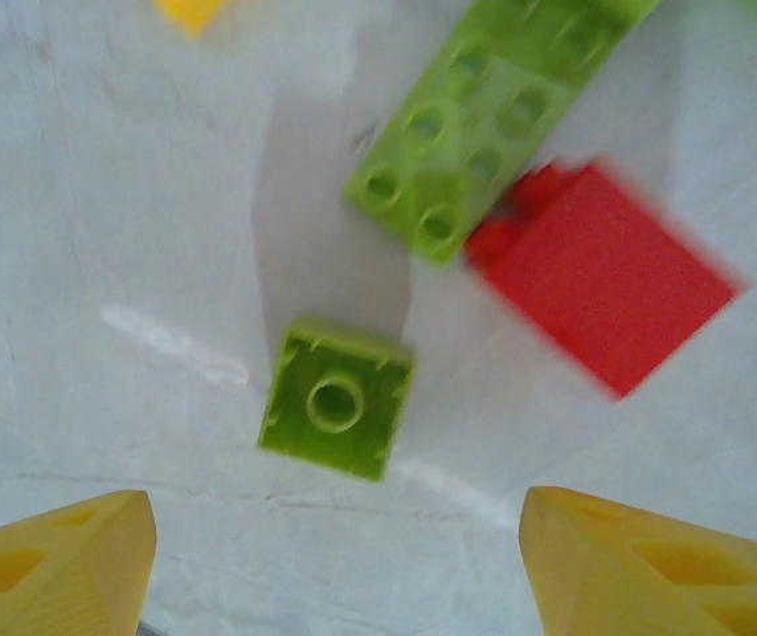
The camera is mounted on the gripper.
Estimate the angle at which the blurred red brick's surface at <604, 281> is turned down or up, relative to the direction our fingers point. 15° up.
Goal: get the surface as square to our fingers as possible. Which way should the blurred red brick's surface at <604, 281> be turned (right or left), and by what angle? Turn it 9° right.
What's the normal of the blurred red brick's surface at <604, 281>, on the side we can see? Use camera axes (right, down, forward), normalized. (-0.06, 0.19, -0.98)
